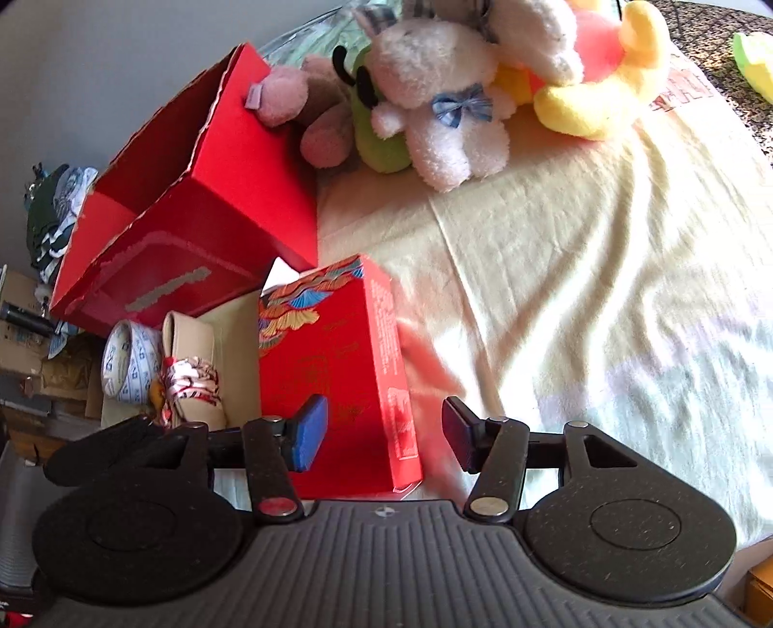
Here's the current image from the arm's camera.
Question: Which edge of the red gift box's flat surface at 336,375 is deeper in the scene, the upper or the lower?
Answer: the upper edge

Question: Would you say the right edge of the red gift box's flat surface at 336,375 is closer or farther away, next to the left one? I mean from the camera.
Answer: closer

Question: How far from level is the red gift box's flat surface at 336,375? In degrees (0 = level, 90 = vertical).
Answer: 0°

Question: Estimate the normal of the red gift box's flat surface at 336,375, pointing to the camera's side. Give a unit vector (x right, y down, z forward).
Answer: [-0.41, -0.32, -0.85]

